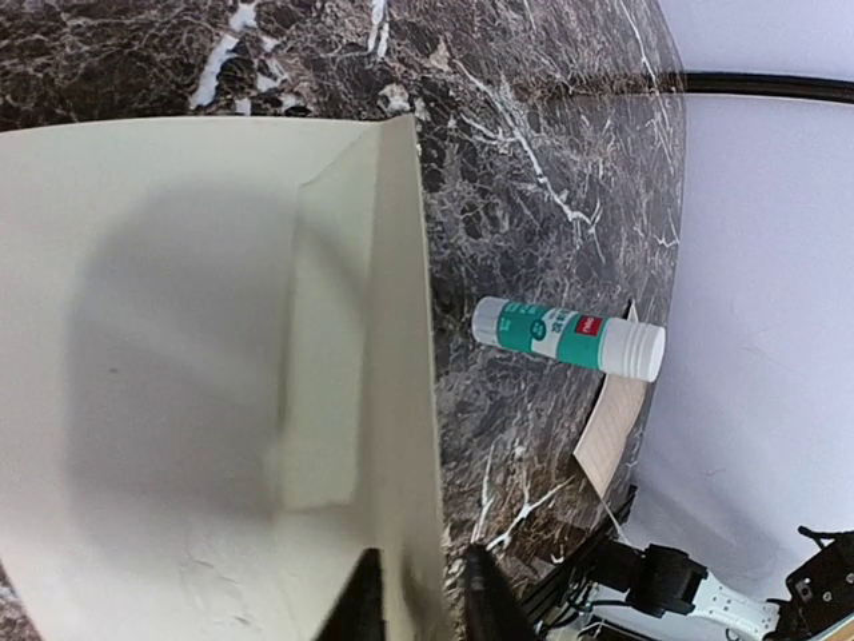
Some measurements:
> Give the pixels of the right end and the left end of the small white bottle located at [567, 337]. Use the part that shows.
[662, 356] and [472, 318]
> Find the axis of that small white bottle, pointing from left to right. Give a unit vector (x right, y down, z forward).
(0.75, 0.16, -0.64)
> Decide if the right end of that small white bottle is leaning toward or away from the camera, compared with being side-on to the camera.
toward the camera
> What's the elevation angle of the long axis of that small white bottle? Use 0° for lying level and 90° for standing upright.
90°
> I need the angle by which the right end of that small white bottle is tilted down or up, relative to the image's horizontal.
down by 11°
